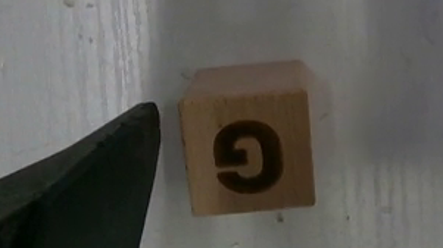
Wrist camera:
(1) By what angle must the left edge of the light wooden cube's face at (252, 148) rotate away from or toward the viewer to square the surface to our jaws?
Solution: turn it 3 degrees away from the viewer
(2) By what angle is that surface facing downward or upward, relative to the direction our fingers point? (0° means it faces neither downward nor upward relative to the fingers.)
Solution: 40 degrees upward
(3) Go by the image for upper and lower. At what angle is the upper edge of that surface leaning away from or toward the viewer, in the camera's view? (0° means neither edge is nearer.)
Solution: 21 degrees toward the viewer
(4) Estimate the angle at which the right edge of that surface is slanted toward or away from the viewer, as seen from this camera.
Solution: 4 degrees toward the viewer
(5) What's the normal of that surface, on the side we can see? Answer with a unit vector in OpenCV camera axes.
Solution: (-0.11, 0.32, -0.94)
